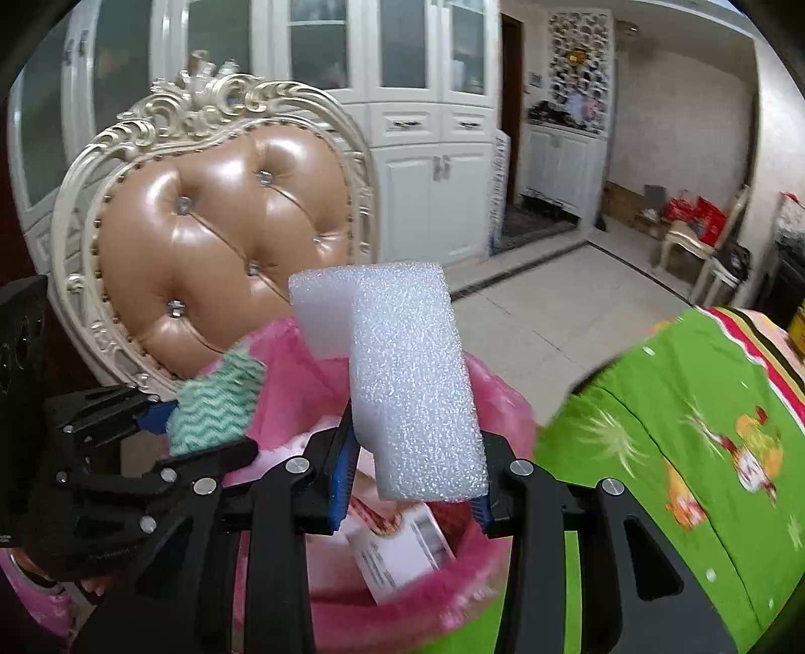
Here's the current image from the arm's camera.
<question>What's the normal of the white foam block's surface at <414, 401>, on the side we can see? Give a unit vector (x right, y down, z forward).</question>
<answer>x=0.02, y=-0.67, z=-0.74</answer>
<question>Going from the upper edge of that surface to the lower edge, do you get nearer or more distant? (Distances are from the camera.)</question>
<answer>Nearer</answer>
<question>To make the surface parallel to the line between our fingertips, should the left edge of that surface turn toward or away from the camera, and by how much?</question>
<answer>Turn it away from the camera by 1 degree</answer>
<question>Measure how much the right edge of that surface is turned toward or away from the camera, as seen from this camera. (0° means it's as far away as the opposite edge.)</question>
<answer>Away by 3 degrees</answer>
